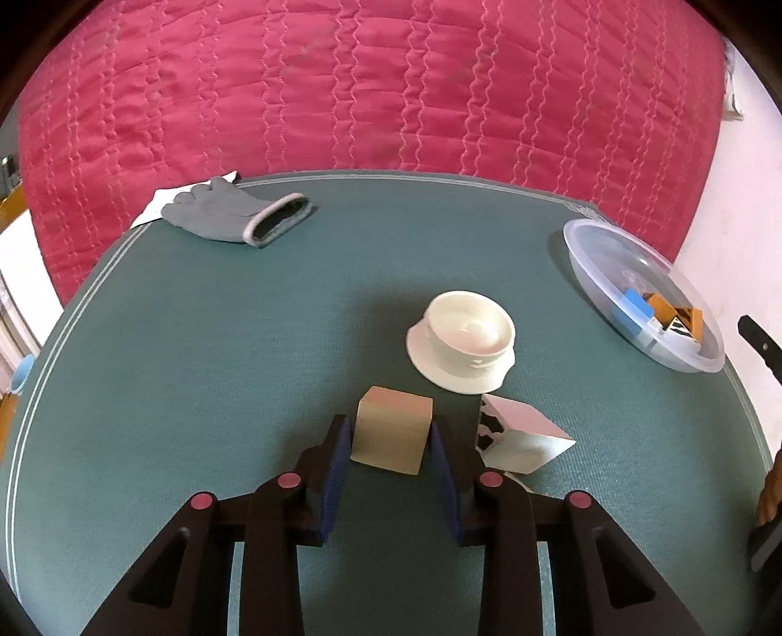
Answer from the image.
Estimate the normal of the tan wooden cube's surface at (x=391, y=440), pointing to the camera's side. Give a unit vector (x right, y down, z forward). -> [-0.15, 0.15, -0.98]
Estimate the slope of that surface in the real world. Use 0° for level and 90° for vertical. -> 56 degrees
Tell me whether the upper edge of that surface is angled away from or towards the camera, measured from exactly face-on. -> Towards
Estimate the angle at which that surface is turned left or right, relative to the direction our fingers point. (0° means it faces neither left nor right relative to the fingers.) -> Left by 9 degrees
